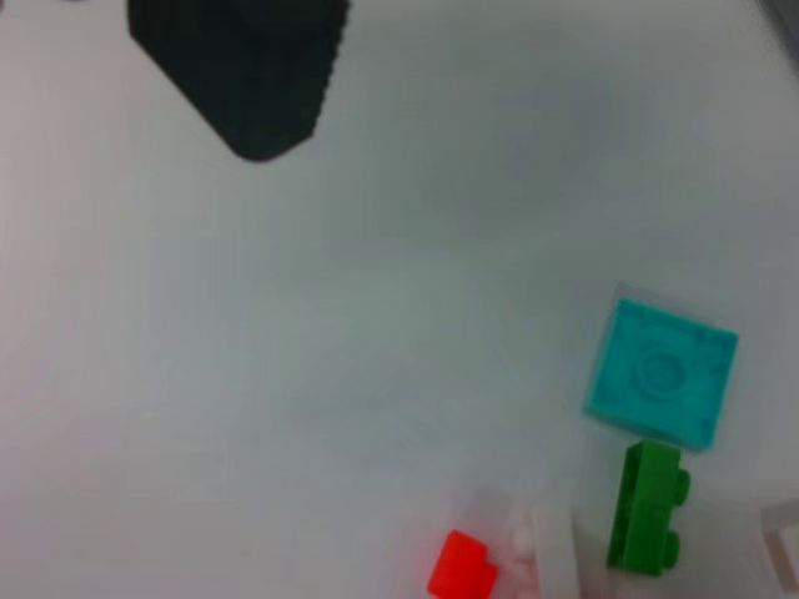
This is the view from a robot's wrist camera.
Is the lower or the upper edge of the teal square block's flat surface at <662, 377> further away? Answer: The upper edge.
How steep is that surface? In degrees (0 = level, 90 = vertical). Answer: 1°.
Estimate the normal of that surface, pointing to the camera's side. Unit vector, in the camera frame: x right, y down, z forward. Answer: x=-0.02, y=-0.34, z=-0.94
